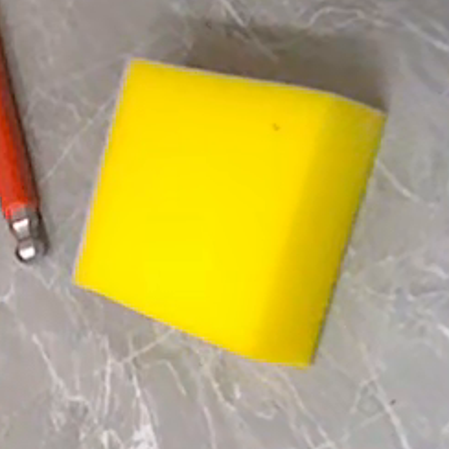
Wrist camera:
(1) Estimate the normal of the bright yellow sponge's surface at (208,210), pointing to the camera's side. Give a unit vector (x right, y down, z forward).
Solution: x=-0.65, y=-0.16, z=-0.75
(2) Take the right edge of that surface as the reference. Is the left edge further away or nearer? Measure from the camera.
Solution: further away
